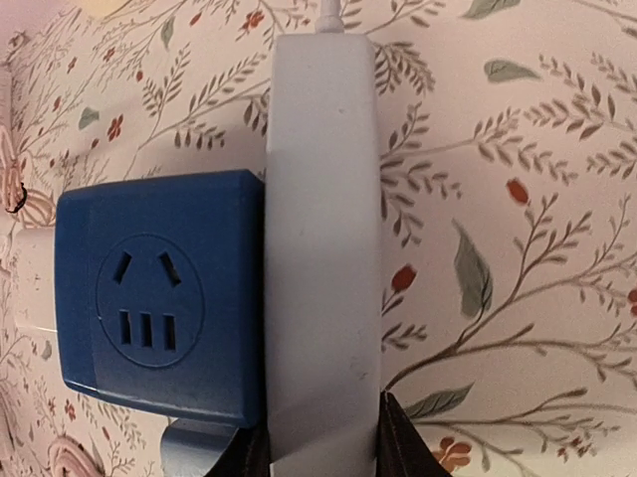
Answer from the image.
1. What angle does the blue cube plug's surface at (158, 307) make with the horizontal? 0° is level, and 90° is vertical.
14 degrees
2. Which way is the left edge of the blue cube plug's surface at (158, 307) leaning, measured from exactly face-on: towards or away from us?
away from us
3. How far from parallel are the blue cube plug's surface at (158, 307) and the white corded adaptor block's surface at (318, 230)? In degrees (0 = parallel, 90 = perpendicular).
5 degrees
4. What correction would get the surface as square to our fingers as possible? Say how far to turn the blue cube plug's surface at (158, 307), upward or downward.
turn it 31 degrees downward
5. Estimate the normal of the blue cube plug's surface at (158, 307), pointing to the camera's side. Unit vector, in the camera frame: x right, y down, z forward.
[-0.11, -0.09, -0.99]
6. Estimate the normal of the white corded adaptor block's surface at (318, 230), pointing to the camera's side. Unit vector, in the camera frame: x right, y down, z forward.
[-0.03, -0.11, -0.99]
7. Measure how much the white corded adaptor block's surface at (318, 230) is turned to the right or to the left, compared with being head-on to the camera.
2 degrees to the left
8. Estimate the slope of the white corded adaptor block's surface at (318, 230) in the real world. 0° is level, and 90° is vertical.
18 degrees
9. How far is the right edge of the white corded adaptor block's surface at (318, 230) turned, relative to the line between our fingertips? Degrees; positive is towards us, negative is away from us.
1
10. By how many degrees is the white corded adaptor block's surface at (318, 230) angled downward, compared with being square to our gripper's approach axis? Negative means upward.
-32
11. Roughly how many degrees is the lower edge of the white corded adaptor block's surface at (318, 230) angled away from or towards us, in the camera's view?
8 degrees towards us
